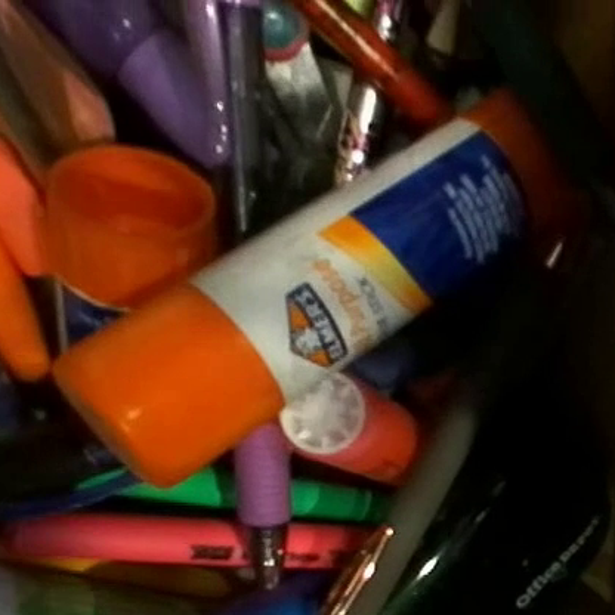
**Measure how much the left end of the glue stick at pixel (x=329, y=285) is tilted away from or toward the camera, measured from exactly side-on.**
Toward by 19°.

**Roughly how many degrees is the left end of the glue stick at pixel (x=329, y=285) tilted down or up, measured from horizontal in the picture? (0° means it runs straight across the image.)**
Down by 34°.

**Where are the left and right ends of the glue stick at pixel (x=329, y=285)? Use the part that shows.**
(x=100, y=437) and (x=543, y=142)

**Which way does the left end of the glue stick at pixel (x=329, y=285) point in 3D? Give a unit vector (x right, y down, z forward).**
x=-0.78, y=0.56, z=-0.28

